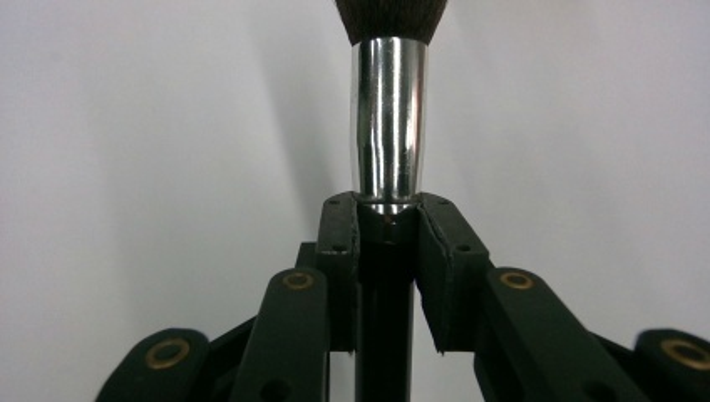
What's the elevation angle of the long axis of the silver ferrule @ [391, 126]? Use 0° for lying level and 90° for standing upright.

17°

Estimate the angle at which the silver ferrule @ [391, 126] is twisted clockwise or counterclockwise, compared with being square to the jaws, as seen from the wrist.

Clockwise by 4°

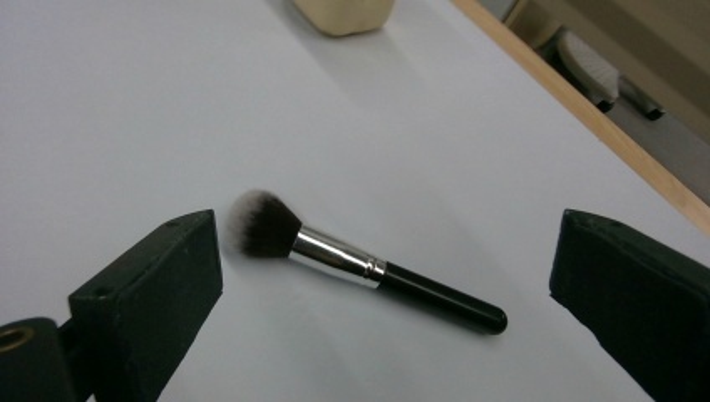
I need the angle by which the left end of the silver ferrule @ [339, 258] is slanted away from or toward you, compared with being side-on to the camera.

Toward me by 7°

